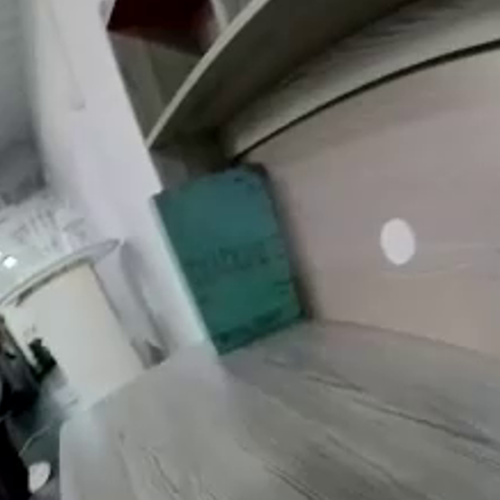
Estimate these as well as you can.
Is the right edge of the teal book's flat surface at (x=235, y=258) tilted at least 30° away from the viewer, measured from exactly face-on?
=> No.
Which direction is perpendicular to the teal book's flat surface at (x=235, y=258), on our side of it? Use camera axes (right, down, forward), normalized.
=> x=0.39, y=-0.06, z=-0.92
